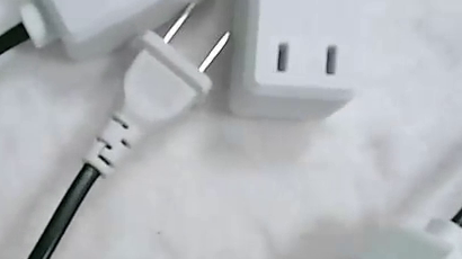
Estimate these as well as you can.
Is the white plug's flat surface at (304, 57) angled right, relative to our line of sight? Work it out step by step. Normal (right, down, forward): (0.24, -0.10, -0.97)
Result: Yep.
